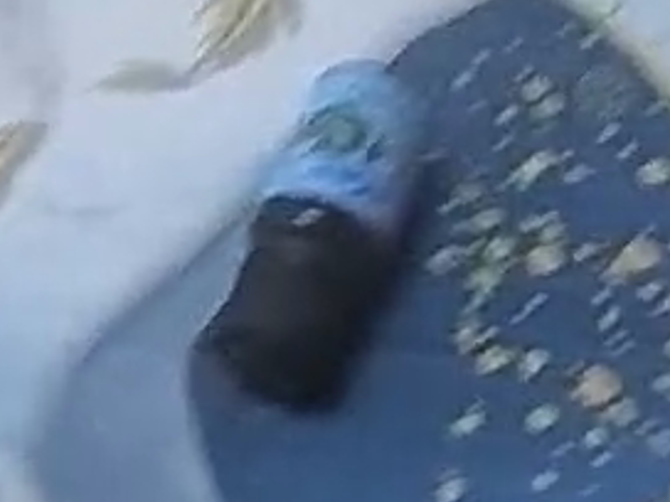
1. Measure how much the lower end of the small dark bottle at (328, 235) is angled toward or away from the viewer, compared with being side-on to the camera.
25° toward the viewer
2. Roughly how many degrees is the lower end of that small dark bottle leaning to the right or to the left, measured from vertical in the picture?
18° to the left
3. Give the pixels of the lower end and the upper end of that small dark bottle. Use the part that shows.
(273, 404) and (382, 66)
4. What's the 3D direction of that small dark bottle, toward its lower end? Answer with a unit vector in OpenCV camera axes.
x=-0.27, y=0.87, z=-0.42
